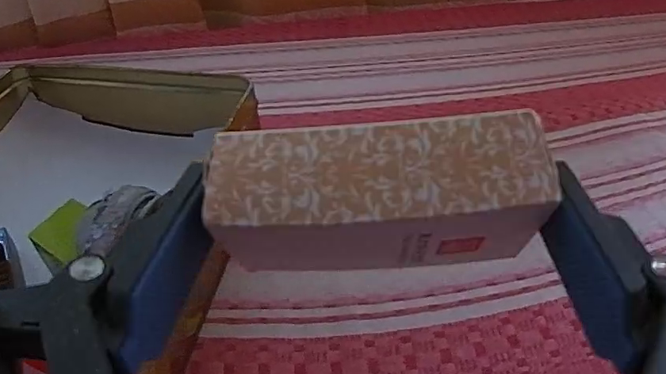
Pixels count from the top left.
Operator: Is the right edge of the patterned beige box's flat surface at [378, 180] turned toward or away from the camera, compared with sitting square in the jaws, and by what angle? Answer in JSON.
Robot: {"direction": "away", "degrees": 1}
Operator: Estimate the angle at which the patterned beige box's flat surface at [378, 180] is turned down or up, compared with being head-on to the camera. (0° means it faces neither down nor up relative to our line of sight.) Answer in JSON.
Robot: {"direction": "up", "degrees": 26}
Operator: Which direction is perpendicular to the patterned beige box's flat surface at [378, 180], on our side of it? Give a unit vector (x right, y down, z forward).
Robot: x=-0.05, y=-0.43, z=-0.90
